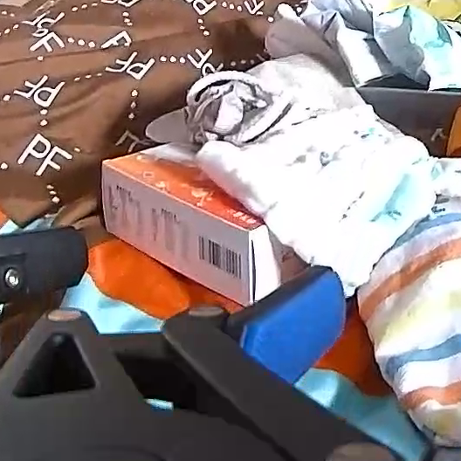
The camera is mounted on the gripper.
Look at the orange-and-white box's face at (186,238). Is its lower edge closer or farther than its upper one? Farther.
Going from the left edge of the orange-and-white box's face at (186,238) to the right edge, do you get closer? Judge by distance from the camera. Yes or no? Yes.
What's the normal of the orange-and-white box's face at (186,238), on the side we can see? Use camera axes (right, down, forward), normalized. x=-0.67, y=0.30, z=-0.68
